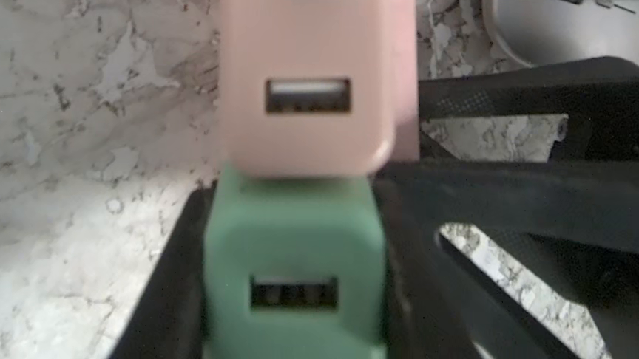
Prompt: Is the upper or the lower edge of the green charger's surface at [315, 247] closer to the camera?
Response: the upper edge

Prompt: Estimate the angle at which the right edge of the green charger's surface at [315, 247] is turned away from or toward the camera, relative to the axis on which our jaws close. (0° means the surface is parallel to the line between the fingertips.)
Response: 0°

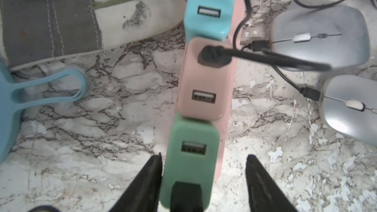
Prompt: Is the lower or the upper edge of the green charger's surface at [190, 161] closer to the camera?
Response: the upper edge

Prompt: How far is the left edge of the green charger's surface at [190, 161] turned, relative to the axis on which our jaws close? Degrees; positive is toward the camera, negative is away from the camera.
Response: 3

